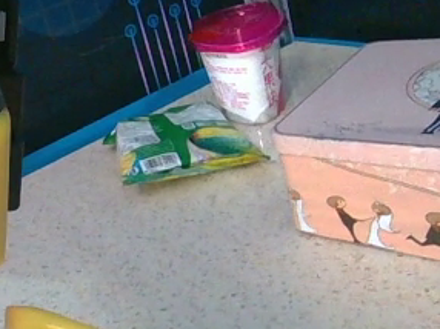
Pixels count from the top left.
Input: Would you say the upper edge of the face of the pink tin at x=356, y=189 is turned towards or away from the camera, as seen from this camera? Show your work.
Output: Normal (right, down, forward): (-0.51, 0.51, -0.69)
Result: Towards the camera.
